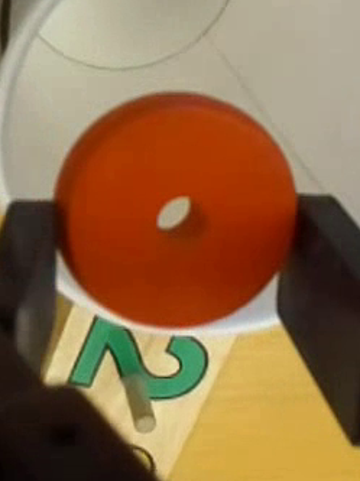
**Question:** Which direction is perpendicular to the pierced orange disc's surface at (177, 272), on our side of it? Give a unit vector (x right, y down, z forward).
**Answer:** [0.16, 0.31, -0.94]

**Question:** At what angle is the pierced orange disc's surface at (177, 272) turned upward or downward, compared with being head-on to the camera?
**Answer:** 20 deg downward

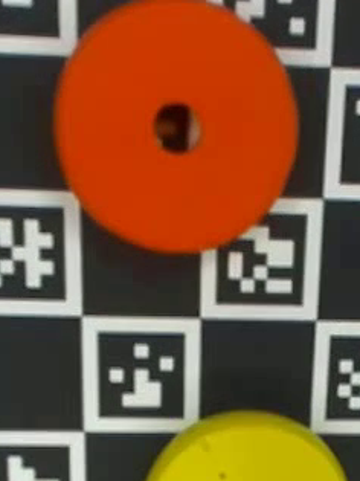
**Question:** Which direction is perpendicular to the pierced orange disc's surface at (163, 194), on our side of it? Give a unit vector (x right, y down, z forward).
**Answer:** [0.02, 0.09, -1.00]

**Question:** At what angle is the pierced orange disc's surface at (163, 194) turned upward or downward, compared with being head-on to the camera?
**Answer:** 3 deg downward

